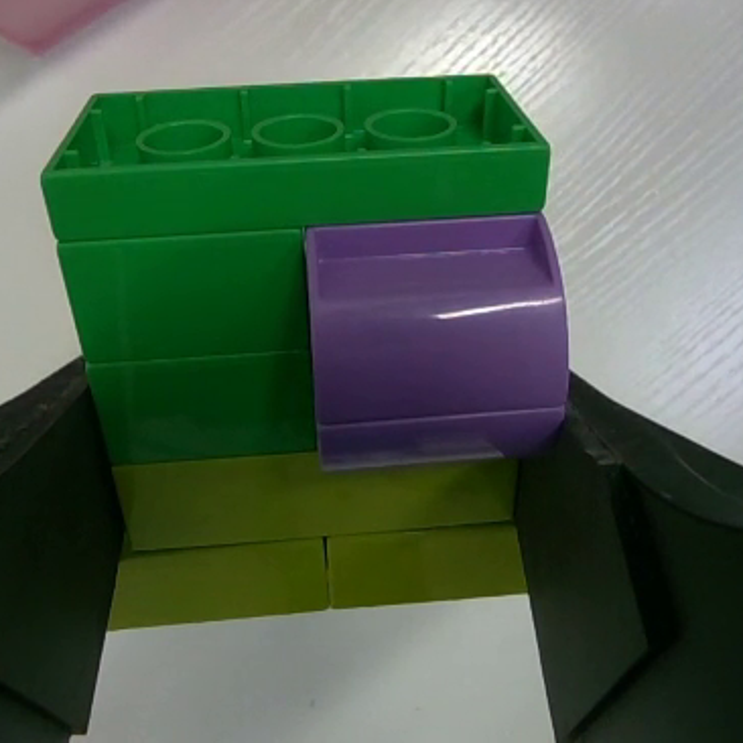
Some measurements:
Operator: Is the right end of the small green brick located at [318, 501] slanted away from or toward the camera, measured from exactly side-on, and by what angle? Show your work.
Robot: Ends: right [519, 496]; left [112, 505]
Axis, left to right (right, down, forward): (1.00, -0.01, 0.08)
Result: 1 degree away from the camera.
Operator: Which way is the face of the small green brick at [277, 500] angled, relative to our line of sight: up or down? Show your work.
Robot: Normal (right, down, forward): (0.08, 0.58, -0.81)
Result: Down.
